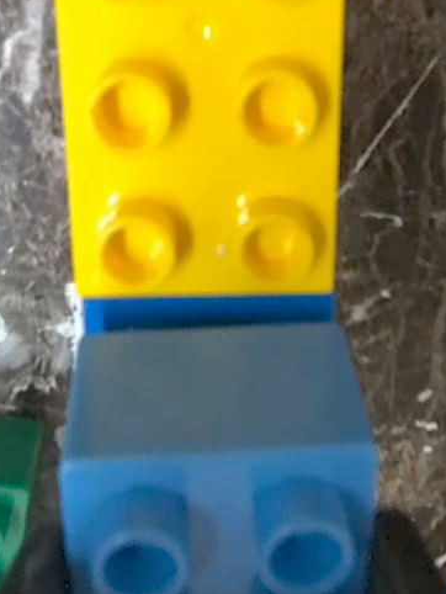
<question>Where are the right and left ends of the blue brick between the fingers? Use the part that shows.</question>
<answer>[336, 307] and [84, 317]</answer>
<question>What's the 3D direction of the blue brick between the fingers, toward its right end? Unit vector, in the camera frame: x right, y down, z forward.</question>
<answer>[1.00, -0.04, 0.01]</answer>
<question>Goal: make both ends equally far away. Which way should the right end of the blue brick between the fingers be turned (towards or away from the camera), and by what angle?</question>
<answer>0 degrees.</answer>
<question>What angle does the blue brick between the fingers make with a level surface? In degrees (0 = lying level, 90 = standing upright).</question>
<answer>2 degrees.</answer>
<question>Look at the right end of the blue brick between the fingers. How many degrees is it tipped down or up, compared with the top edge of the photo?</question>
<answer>2 degrees up.</answer>
